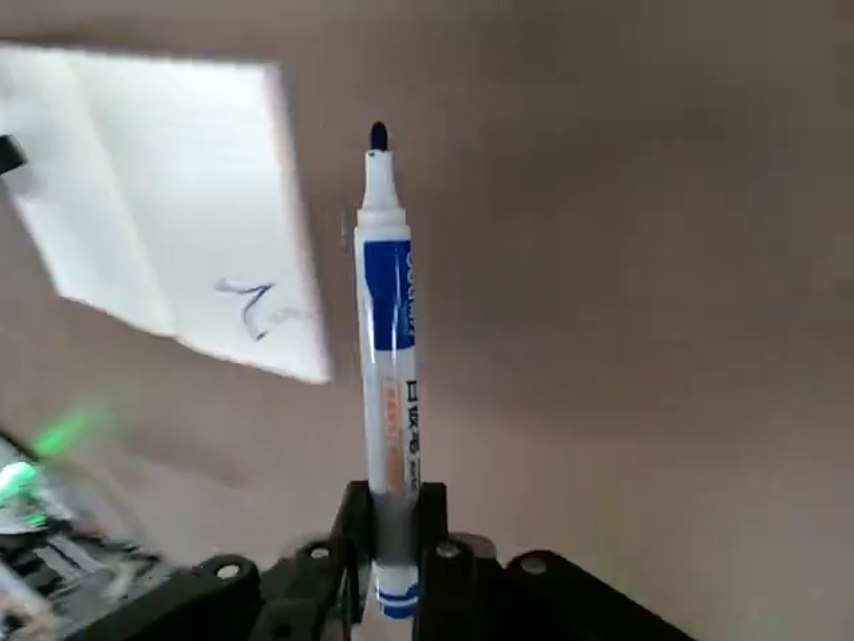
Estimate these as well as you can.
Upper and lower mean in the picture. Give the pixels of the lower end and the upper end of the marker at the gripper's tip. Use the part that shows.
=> (398, 618) and (379, 122)
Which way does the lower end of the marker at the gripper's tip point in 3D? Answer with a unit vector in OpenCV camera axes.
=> (0.02, 0.98, 0.17)
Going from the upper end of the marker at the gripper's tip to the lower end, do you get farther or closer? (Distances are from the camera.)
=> Farther.
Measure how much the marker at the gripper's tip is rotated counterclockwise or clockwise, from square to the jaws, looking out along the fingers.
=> 1° CCW.
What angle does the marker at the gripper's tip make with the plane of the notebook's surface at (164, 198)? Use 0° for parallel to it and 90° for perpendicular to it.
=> 24°.
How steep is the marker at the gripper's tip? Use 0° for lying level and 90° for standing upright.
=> 24°.
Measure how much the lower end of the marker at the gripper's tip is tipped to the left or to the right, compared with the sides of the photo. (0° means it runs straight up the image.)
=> 2° right.
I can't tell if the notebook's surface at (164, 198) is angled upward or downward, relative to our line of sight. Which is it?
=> Down.
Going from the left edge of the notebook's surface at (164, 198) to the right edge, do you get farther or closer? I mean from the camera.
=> Closer.
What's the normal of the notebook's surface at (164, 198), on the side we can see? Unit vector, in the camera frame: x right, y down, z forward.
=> (-0.42, 0.54, -0.73)
